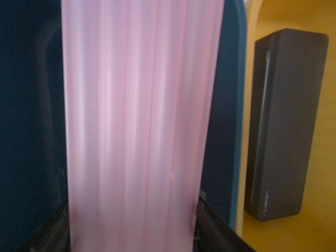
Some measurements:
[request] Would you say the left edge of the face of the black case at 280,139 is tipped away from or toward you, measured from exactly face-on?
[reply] Toward
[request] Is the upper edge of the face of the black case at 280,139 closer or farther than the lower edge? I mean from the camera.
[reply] Closer
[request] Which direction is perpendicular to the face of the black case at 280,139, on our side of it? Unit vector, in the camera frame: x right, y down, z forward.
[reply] [0.44, 0.15, -0.89]
